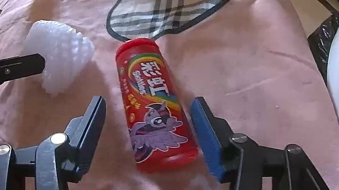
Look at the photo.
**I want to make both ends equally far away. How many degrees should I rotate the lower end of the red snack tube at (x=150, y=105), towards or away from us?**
turn it 27° away from us

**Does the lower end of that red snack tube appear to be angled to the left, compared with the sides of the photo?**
no

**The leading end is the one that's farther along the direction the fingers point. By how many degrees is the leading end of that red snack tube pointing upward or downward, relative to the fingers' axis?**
34° up

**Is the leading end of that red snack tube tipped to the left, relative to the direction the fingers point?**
yes

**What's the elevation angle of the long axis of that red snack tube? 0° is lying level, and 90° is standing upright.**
4°

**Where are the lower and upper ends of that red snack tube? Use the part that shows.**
(x=170, y=170) and (x=132, y=40)

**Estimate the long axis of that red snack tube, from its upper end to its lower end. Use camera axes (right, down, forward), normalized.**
[0.30, 0.85, -0.43]

